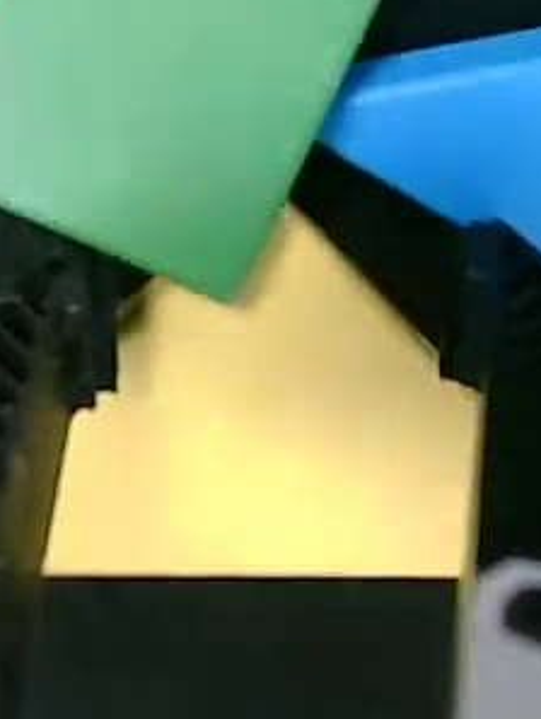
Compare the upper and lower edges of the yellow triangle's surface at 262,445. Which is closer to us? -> upper
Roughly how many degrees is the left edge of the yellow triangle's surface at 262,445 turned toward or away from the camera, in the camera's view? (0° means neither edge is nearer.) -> toward by 4 deg
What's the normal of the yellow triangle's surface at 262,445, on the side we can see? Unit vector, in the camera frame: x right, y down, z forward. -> [0.06, 0.54, -0.84]
